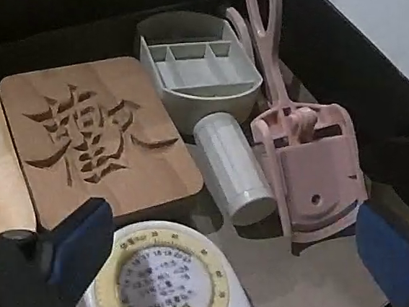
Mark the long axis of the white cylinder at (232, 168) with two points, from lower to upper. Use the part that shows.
(254, 223) and (211, 114)
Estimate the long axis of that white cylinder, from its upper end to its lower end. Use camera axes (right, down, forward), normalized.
[0.29, 0.81, -0.51]
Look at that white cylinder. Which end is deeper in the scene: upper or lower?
Upper.
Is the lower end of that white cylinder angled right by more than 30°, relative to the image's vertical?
No.
